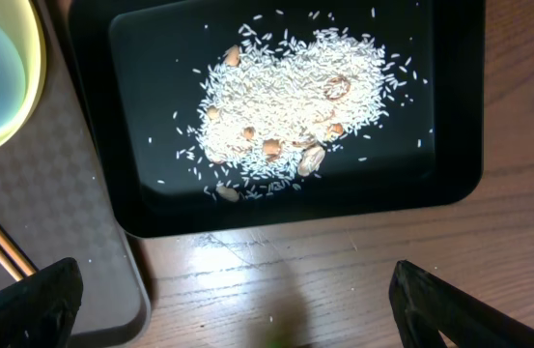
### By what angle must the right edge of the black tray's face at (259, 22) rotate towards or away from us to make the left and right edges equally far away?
0 deg

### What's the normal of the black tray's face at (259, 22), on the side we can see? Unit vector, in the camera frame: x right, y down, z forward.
(0.02, 0.23, -0.97)

